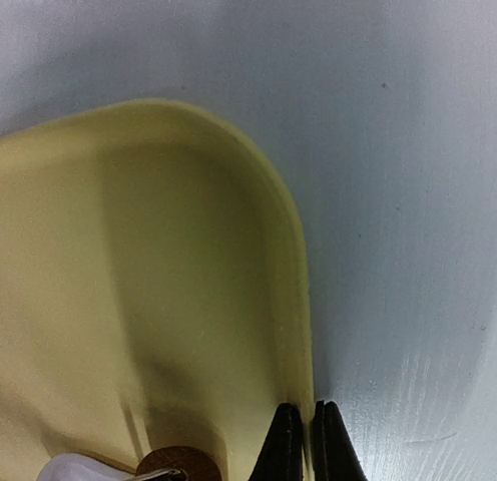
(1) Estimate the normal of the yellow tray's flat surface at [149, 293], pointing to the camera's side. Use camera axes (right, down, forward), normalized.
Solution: x=-0.17, y=0.26, z=-0.95
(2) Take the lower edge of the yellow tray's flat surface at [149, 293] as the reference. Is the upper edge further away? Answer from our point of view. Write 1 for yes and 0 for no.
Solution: 0
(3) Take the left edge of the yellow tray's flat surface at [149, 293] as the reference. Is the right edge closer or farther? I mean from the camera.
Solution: closer
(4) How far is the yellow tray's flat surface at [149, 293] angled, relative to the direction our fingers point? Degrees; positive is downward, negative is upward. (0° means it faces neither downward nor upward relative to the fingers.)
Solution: -11
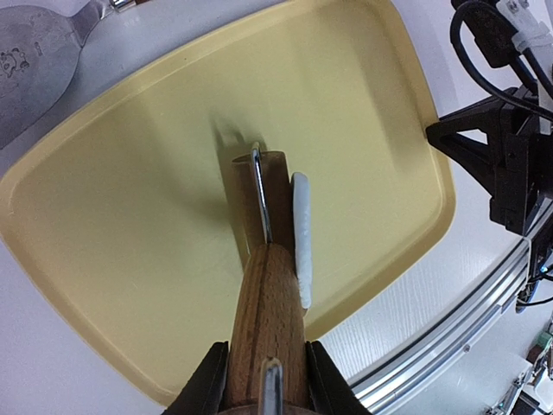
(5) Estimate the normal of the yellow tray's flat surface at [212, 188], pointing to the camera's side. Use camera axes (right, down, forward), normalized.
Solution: x=0.32, y=0.22, z=-0.92
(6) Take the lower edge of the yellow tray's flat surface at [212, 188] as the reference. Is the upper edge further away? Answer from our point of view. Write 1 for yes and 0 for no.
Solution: 0
